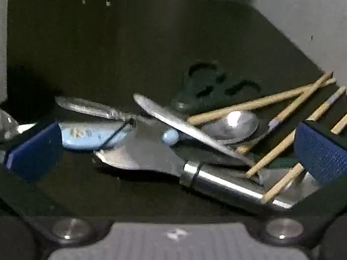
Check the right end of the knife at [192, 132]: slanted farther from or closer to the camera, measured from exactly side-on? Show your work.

Ends: right [253, 165]; left [133, 96]
Axis, left to right (right, down, forward): (0.80, 0.48, -0.35)
Result: Closer to the camera

